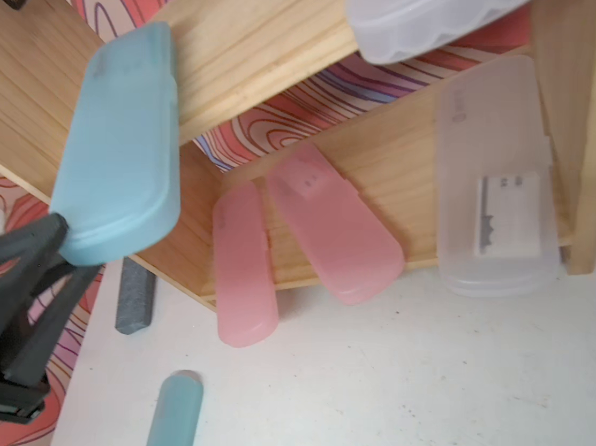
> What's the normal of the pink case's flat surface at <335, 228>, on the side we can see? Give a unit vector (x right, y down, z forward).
x=-0.46, y=-0.52, z=-0.72
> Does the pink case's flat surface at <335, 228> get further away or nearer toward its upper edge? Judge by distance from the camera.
further away
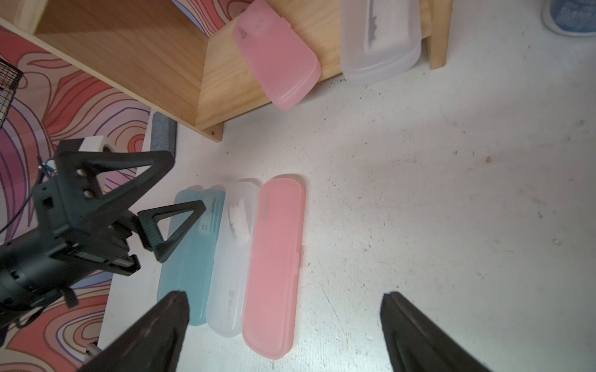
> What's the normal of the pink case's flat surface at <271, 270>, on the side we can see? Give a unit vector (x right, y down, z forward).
x=-0.51, y=-0.25, z=-0.82
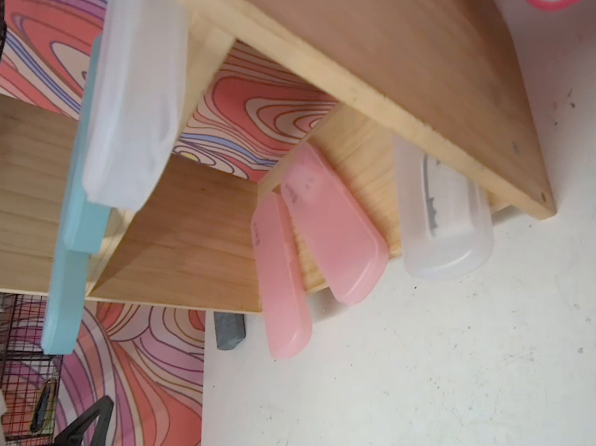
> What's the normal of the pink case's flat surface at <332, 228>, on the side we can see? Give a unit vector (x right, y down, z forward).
x=-0.84, y=-0.19, z=-0.52
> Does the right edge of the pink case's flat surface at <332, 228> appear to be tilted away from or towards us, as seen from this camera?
towards
